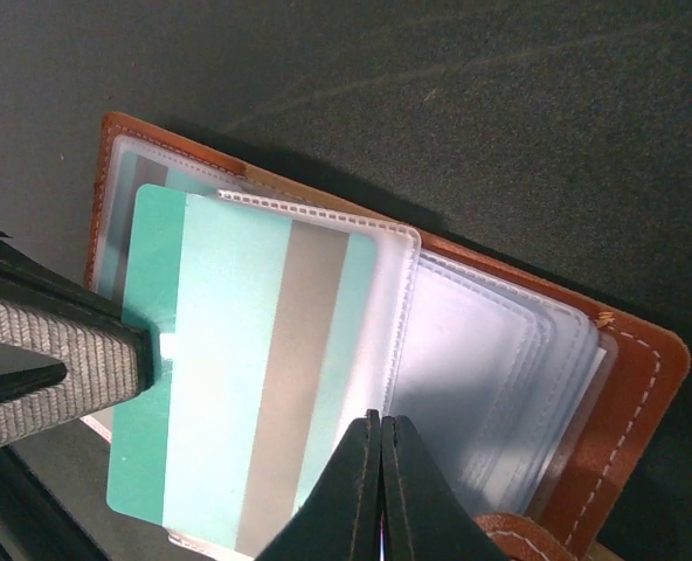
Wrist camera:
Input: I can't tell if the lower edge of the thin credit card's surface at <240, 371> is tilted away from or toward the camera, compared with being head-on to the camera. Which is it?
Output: away
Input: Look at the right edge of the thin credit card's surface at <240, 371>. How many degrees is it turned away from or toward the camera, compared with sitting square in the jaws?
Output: toward by 13°
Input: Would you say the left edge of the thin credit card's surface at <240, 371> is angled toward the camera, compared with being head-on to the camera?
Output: no
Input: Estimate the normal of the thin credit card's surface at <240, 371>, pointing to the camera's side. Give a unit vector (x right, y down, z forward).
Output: x=-0.30, y=0.15, z=-0.94
